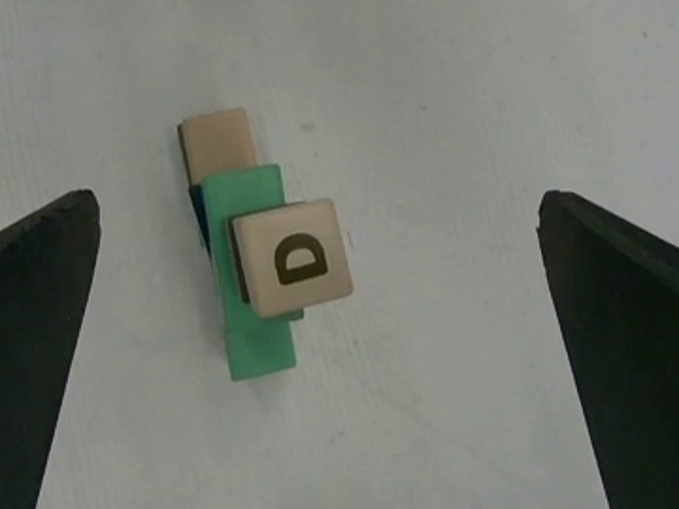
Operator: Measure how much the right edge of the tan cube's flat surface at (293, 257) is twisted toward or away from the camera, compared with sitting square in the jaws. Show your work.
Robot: Normal (right, down, forward): x=0.18, y=0.09, z=-0.98
Line between the fingertips: x=1.00, y=0.00, z=0.01
Result: away from the camera by 10°
